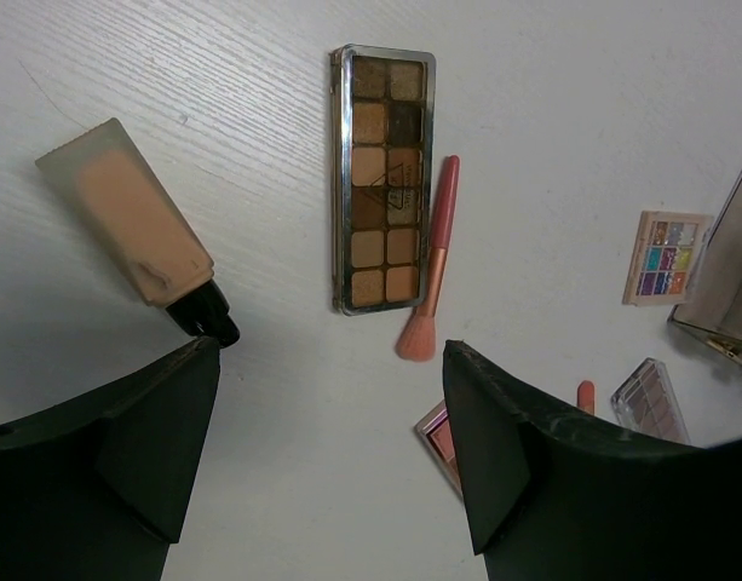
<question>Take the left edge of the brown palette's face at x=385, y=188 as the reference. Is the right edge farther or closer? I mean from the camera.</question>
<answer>Farther</answer>
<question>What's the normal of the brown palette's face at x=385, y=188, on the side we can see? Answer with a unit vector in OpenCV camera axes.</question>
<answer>x=0.47, y=0.24, z=-0.85</answer>
